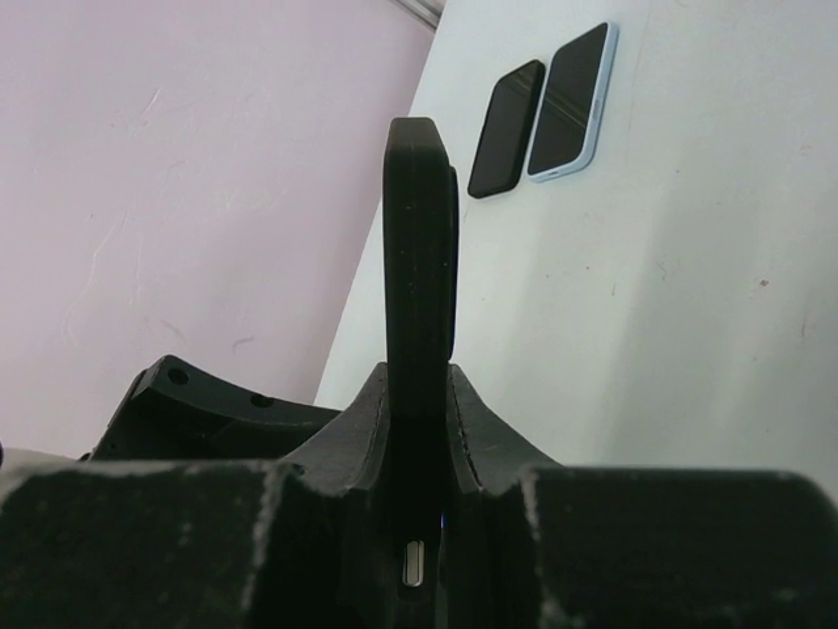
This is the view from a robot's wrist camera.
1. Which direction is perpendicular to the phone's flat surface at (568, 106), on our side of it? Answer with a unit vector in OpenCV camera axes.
(-0.81, -0.29, -0.51)
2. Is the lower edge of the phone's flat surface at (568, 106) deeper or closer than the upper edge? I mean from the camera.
closer
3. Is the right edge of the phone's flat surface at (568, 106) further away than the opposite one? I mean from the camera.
nope
